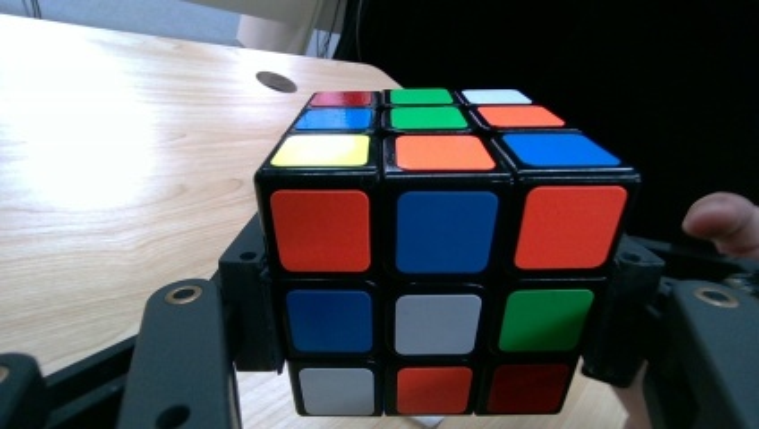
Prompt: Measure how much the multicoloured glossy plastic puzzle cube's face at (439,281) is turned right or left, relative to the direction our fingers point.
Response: Left by 1°

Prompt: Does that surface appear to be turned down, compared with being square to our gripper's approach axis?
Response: Yes

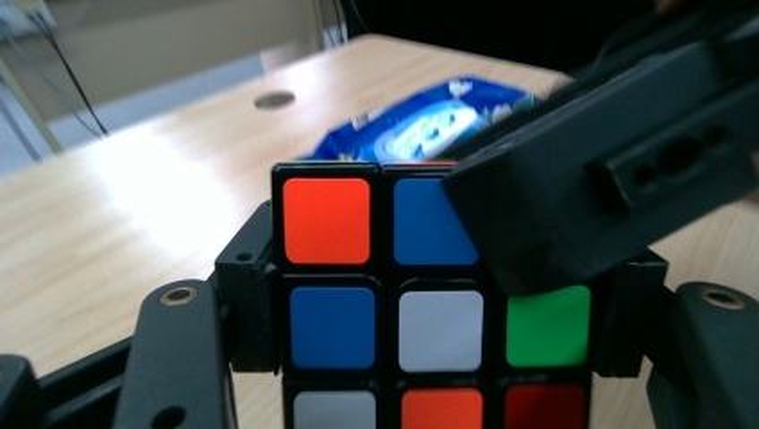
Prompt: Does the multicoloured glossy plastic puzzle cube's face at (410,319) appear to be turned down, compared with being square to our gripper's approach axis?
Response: No

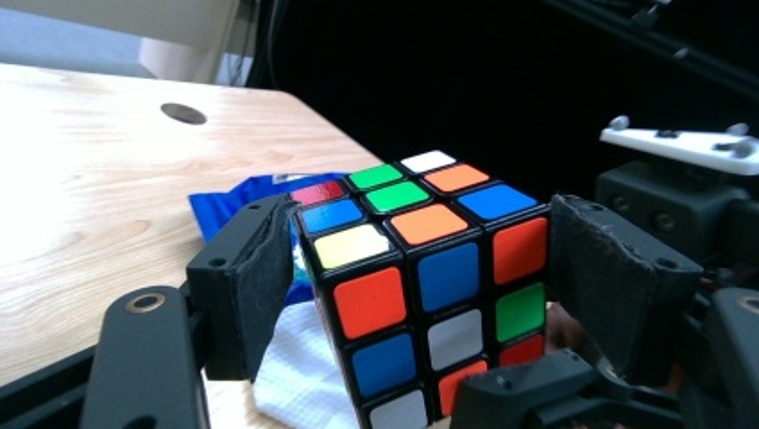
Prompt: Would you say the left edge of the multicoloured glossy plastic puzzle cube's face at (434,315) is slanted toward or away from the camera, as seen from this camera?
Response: Toward

